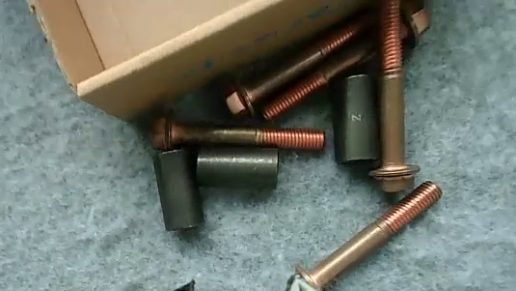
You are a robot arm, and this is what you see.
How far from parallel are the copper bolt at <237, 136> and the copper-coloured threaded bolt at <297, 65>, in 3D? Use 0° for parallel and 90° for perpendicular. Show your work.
Ends: left <151, 133>; right <325, 139>
Axis, right to left (right, down, forward): [-1.00, -0.04, -0.06]
Other ends: right <373, 16>; left <229, 109>
Other axis, left to right: [0.84, -0.52, 0.13]
Result: 34 degrees

